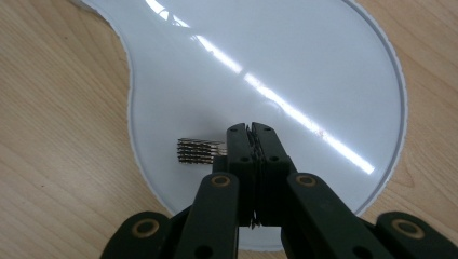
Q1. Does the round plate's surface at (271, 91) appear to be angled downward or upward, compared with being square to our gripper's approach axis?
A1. upward

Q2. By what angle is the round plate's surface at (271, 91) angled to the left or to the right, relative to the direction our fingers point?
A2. to the left by 1°

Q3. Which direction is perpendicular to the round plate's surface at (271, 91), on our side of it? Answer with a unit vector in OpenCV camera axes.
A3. [-0.01, 0.04, -1.00]

